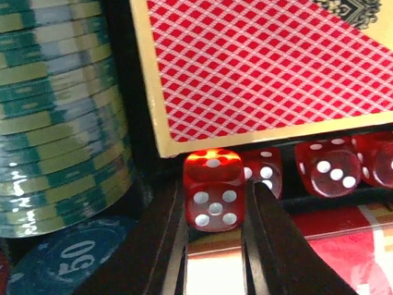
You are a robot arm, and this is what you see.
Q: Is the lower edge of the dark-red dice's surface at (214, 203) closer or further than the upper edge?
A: Further
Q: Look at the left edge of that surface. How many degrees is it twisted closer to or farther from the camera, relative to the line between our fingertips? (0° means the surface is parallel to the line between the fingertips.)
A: Closer to the camera by 4°
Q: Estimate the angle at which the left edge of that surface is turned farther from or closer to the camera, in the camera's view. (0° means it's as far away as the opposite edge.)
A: Closer to the camera by 5°
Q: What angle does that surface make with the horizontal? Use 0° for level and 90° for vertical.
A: 1°
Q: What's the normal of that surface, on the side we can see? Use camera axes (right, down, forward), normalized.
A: x=0.02, y=0.45, z=-0.89
